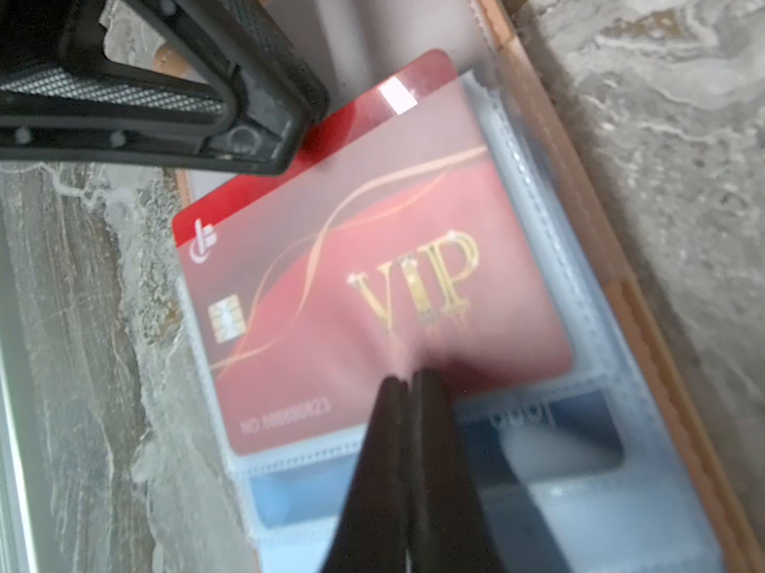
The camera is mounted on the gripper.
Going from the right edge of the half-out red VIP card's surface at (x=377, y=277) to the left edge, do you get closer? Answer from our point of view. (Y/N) N
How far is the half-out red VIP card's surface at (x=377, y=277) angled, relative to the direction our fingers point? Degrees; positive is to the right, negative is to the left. -36
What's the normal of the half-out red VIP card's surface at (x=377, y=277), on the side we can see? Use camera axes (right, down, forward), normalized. [-0.55, 0.21, -0.81]
